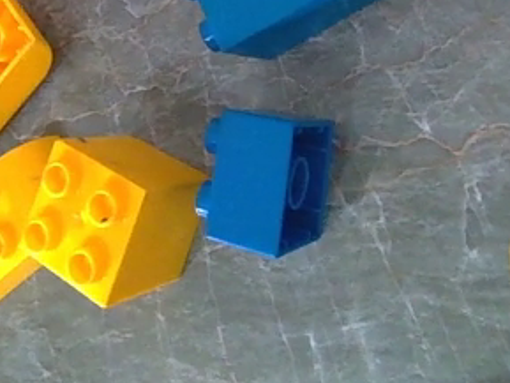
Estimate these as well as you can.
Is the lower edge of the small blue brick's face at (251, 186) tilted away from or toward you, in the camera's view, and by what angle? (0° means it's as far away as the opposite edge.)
5 degrees away

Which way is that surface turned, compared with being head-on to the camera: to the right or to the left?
left

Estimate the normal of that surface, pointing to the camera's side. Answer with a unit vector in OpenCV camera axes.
(-0.40, 0.09, -0.91)

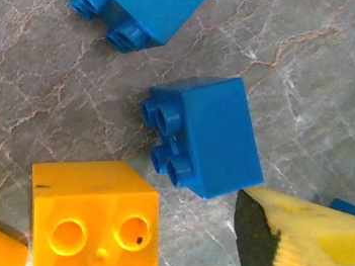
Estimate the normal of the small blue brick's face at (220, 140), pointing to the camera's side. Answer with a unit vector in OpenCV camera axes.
(0.35, 0.14, -0.93)

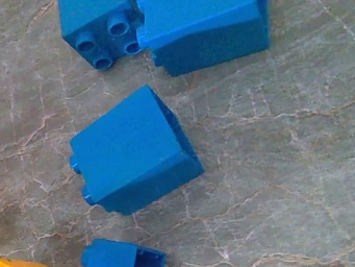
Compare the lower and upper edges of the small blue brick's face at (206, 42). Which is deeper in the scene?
lower

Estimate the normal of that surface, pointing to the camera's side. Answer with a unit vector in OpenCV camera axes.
(0.06, 0.93, -0.37)

